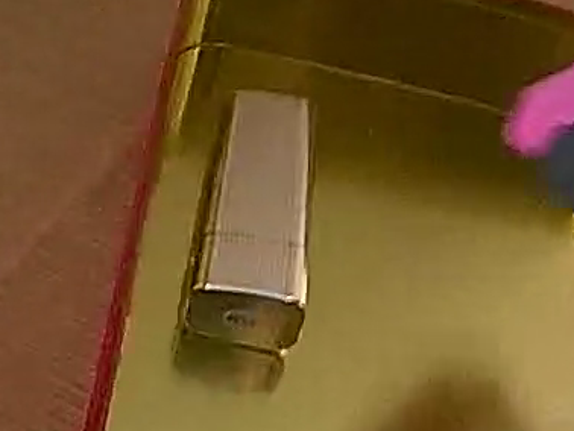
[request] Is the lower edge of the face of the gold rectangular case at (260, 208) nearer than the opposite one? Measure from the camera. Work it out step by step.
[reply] Normal (right, down, forward): (0.16, -0.71, -0.68)
Result: Yes.
